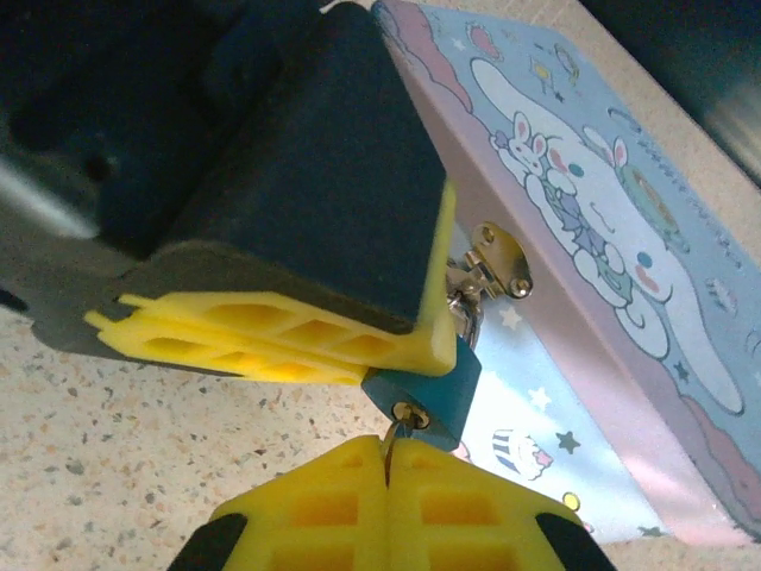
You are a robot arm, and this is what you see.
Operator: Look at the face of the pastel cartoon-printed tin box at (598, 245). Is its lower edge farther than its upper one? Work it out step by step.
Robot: Normal (right, down, forward): (0.45, -0.47, -0.76)
Result: nope
